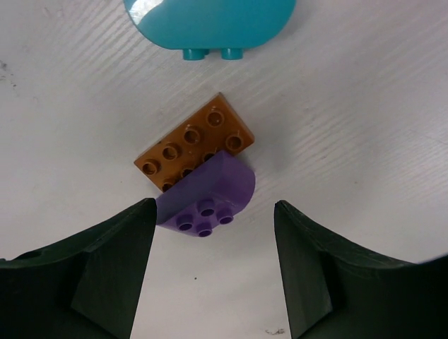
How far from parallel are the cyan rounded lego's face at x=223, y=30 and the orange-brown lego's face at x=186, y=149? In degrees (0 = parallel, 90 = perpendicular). 12°
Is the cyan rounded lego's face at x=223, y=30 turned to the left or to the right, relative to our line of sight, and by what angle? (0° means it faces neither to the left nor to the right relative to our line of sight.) 2° left
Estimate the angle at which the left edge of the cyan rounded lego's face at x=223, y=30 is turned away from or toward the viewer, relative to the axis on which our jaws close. 2° away
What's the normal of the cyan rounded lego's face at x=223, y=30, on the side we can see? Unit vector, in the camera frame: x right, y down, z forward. (-0.03, 0.57, -0.82)
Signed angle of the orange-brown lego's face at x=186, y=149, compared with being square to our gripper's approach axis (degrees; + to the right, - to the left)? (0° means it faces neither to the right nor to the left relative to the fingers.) -5
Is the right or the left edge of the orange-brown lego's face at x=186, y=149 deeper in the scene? Left
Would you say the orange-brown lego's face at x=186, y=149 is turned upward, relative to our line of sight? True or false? False
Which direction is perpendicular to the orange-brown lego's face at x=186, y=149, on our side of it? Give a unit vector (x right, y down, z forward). (-0.08, 0.39, -0.92)
